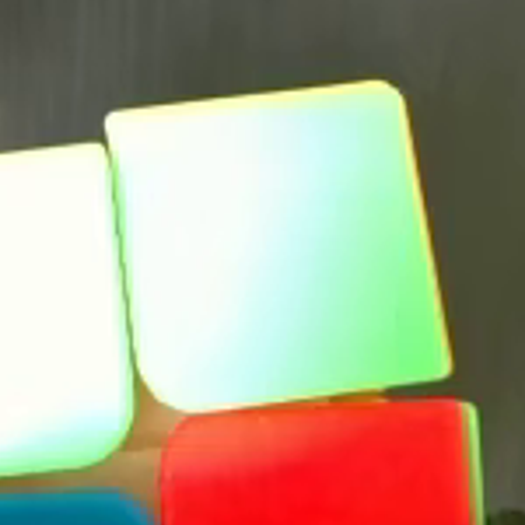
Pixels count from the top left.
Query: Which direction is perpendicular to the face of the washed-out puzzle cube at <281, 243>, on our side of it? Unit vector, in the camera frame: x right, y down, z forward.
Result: x=0.10, y=-0.20, z=-0.98
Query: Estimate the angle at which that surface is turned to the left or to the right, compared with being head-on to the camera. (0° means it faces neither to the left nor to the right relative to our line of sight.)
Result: 7 deg to the right
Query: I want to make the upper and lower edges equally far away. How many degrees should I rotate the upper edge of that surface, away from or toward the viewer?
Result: Turn it 13 deg toward the viewer
